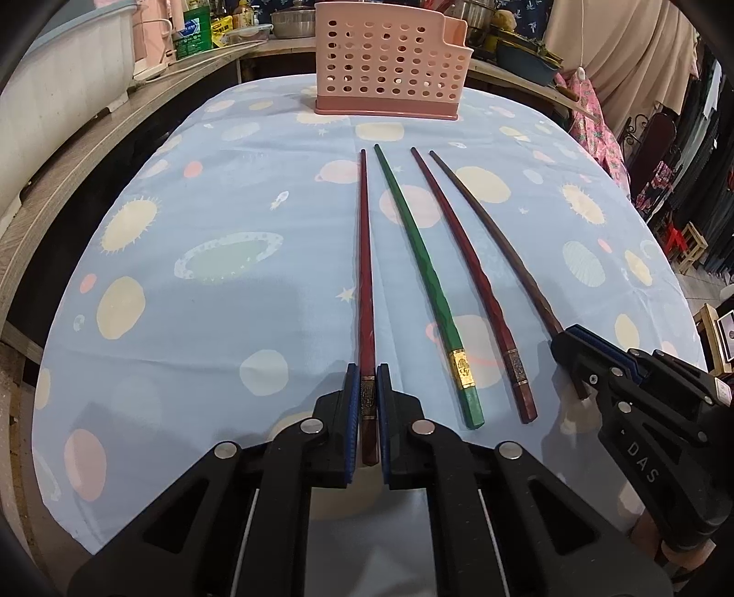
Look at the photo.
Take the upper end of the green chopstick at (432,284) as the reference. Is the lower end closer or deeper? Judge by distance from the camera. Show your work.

Ends: lower (476,428); upper (375,144)
Axis, upper to lower (right, down, forward): [0.18, 0.84, -0.51]
Result: Closer

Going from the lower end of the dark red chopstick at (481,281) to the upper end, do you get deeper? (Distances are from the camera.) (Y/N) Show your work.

Ends: upper (412,147); lower (530,421)
Axis, lower to upper (right, down, forward): [-0.17, -0.85, 0.50]
Result: Y

